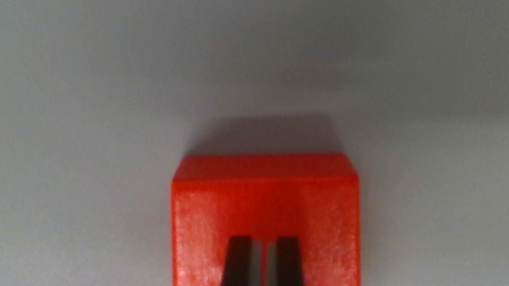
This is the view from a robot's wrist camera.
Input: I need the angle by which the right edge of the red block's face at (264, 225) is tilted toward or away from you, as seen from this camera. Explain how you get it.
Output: Normal (right, down, forward): x=0.01, y=0.20, z=-0.98
Result: away by 1 degree
